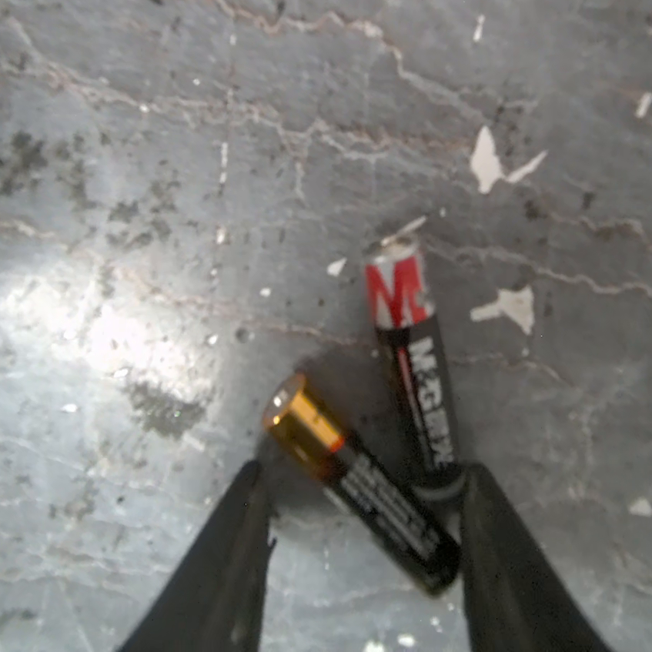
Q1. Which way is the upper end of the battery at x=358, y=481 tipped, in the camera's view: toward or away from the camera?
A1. Toward

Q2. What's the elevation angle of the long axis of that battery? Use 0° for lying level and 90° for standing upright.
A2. 3 degrees

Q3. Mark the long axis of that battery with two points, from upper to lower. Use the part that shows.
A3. x=273, y=395 and x=454, y=580

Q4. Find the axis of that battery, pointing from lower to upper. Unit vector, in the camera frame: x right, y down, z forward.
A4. (-0.70, -0.68, -0.21)

